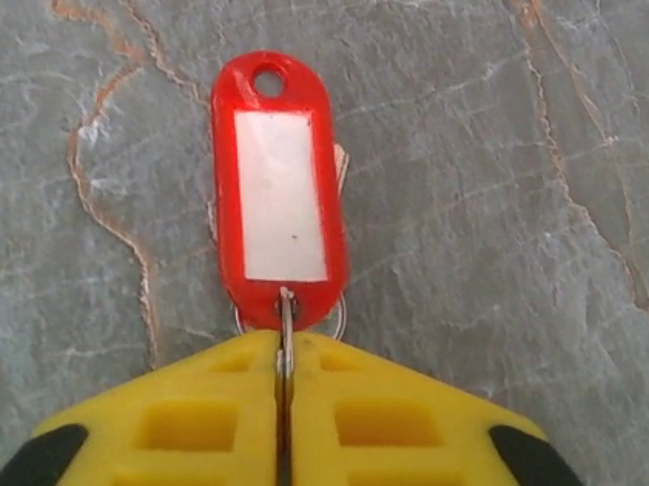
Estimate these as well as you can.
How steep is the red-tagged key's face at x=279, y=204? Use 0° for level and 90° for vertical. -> 8°
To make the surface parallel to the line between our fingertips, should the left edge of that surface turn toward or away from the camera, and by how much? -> turn it away from the camera by 12°
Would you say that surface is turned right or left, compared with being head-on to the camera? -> right
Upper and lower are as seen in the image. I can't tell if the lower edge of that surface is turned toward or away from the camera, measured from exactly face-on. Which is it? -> toward
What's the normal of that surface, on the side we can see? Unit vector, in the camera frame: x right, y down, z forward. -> (0.27, -0.14, -0.95)
